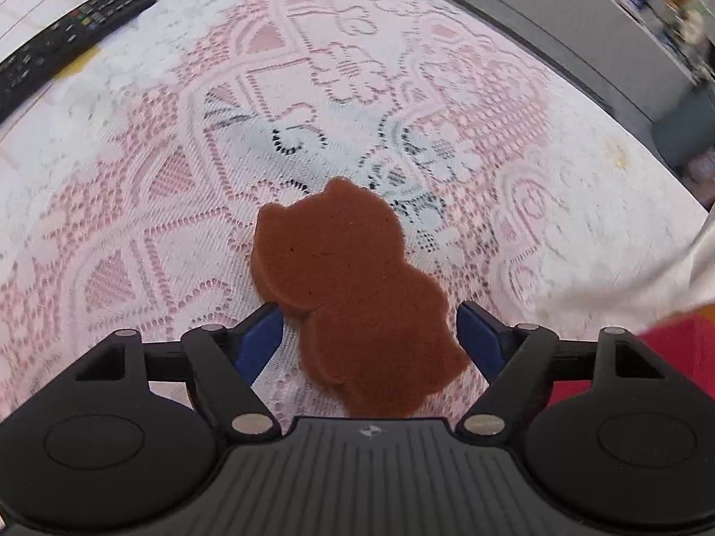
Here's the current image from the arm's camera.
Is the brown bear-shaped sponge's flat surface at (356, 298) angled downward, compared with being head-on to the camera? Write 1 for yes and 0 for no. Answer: 0
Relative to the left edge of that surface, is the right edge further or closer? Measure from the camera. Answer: further
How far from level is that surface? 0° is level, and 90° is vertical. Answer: 1 deg
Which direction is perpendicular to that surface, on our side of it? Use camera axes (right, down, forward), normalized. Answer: (0.31, -0.29, -0.90)
